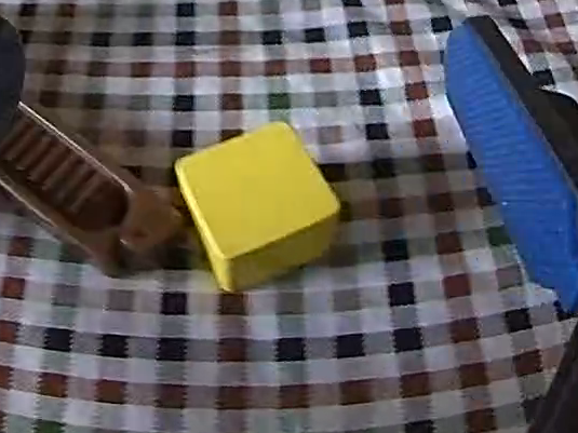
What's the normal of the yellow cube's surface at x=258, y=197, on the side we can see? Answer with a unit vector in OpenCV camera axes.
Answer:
(0.04, -0.38, -0.92)
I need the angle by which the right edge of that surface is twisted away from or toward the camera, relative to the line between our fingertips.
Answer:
Toward by 2 degrees
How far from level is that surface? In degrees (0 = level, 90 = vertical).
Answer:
2 degrees
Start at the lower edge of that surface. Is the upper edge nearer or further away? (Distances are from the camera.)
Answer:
Further away
